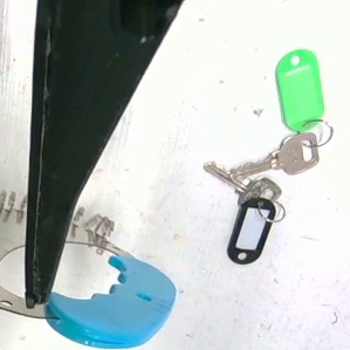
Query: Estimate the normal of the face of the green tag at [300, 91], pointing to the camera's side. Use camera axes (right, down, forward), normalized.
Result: [0.15, 0.13, -0.98]
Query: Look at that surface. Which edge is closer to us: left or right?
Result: left
